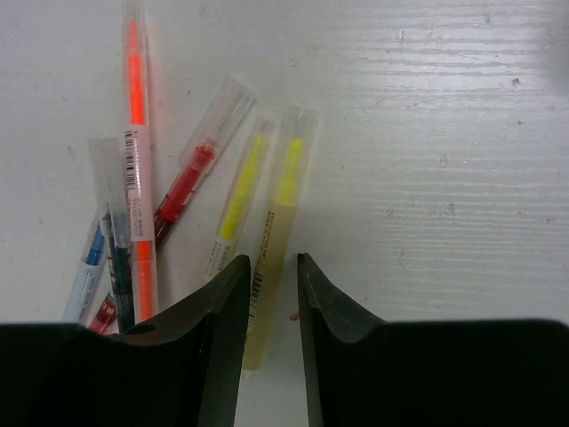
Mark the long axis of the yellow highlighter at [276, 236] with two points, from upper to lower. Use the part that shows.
[302, 108] and [249, 371]
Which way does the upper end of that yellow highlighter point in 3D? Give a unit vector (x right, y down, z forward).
x=0.19, y=-0.97, z=-0.16
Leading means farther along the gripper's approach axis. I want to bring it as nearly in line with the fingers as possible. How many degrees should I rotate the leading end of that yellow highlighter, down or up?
turn it 49 degrees down
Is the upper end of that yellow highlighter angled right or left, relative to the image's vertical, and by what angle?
11 degrees right
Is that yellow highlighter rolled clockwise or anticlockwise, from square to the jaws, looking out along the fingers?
clockwise
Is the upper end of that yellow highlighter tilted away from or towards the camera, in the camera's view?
towards the camera
